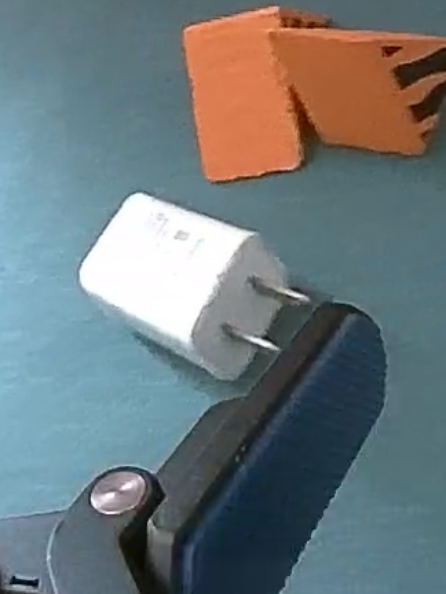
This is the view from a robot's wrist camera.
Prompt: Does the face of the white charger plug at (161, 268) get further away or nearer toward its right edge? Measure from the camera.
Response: Nearer.

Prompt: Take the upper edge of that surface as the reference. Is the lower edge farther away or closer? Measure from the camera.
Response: Closer.

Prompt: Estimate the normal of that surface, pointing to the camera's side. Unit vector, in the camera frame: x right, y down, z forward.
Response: [-0.52, -0.49, -0.70]

